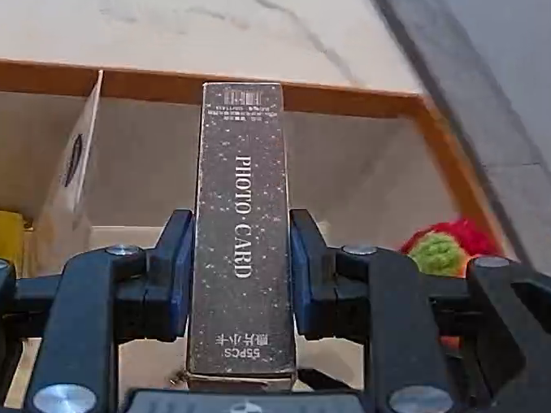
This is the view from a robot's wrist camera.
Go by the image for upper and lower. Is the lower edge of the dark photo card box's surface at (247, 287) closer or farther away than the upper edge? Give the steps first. Normal (right, down, forward): [0.00, -0.64, -0.77]
Result: closer
